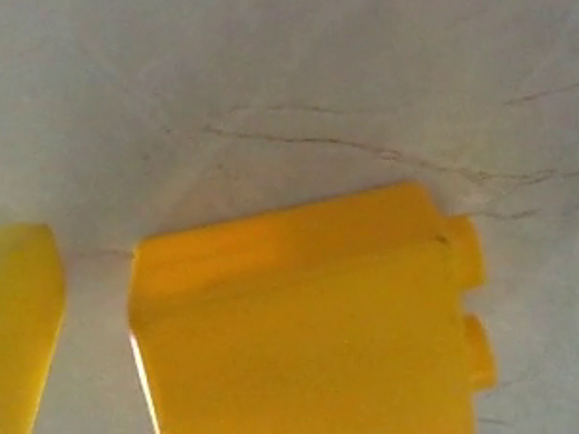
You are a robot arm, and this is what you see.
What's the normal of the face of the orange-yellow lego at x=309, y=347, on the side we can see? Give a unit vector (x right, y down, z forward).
[0.12, 0.48, -0.87]
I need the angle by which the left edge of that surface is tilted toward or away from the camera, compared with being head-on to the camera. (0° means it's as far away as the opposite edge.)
10° toward
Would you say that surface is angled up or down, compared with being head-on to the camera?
down
